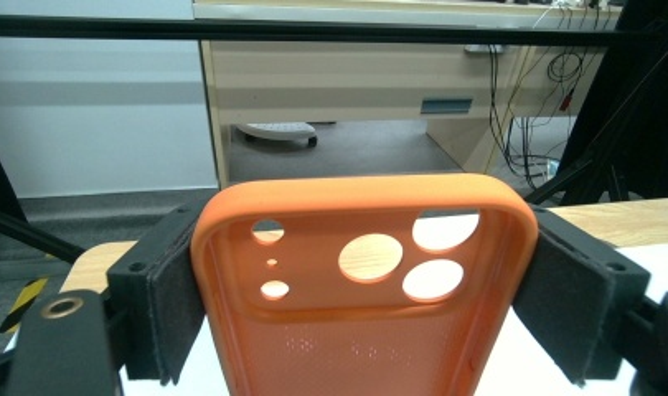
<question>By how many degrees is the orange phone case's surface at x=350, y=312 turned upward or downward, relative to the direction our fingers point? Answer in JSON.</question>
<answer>{"direction": "down", "degrees": 11}</answer>
